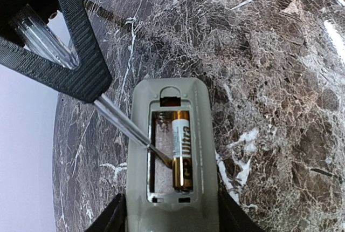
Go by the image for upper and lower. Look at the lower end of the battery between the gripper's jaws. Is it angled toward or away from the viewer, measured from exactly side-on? Toward
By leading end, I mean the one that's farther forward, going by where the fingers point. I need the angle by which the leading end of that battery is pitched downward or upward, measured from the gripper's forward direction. Up by 43°
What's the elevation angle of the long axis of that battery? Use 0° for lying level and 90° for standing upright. 5°
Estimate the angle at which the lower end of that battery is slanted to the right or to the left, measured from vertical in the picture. 0°
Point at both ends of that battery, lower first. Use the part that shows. <181, 192> and <181, 110>
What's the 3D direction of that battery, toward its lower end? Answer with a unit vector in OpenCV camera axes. [0.00, 0.95, -0.32]
